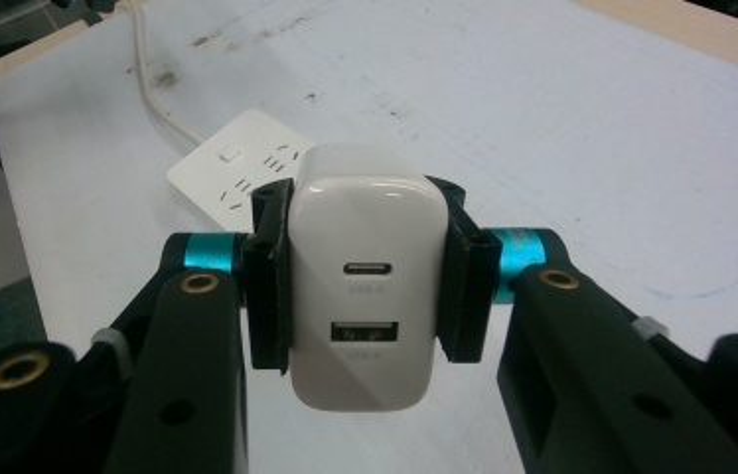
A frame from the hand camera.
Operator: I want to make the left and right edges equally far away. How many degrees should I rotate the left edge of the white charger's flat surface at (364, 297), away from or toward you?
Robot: turn it away from me by 4 degrees
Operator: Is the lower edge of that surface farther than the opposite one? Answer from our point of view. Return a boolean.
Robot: true
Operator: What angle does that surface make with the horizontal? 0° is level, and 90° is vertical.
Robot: 52 degrees
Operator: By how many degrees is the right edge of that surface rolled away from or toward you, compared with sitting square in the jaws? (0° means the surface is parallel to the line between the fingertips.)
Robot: toward by 2 degrees
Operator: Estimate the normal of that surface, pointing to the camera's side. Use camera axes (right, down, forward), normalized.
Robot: [0.08, 0.30, -0.95]
